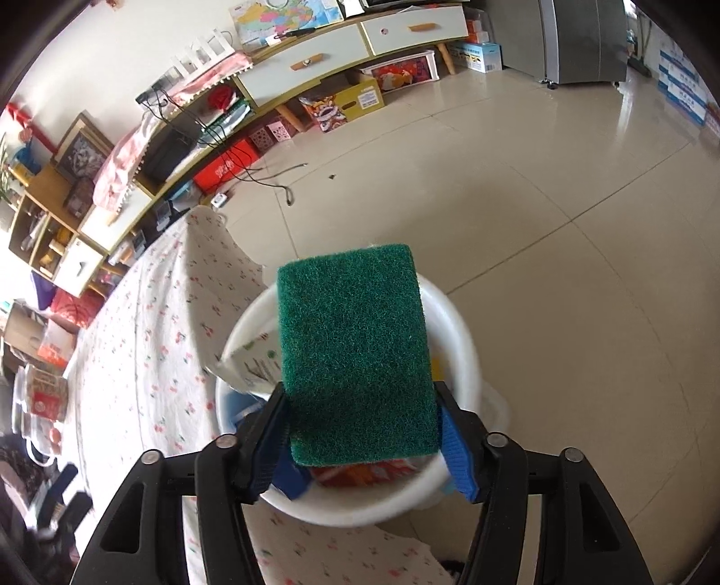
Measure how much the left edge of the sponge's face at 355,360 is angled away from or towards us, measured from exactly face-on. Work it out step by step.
Normal (right, down, forward): (-0.10, -0.32, -0.94)
Result: 7° away
